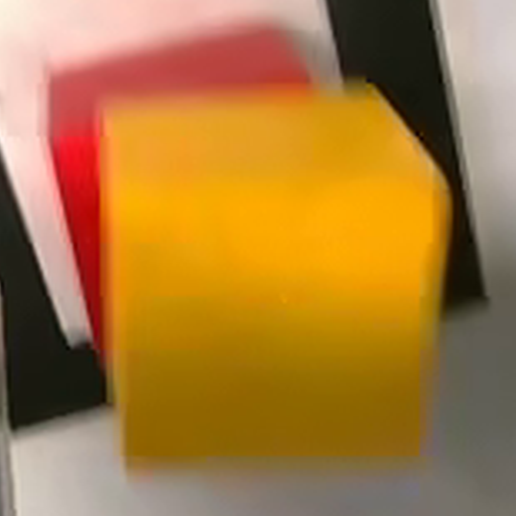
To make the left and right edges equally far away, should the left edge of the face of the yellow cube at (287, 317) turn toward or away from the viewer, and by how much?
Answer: turn it 10 deg away from the viewer
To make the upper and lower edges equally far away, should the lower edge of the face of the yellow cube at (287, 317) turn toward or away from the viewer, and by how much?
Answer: turn it 20 deg toward the viewer
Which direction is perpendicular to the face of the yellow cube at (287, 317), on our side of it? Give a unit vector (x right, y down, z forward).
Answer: [0.14, 0.30, -0.94]
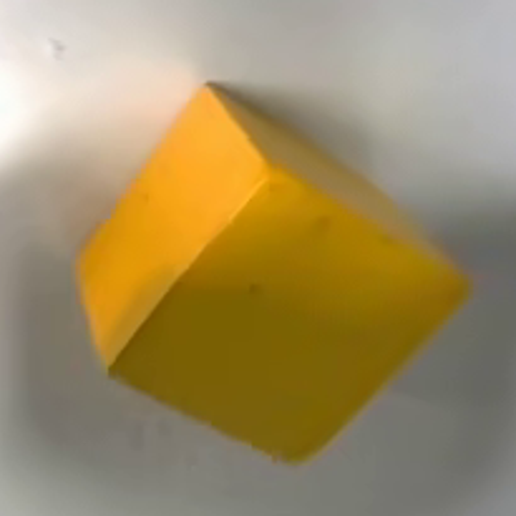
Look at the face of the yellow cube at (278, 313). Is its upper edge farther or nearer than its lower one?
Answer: nearer
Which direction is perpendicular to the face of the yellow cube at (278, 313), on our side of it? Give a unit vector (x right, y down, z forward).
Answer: [0.27, 0.45, -0.85]
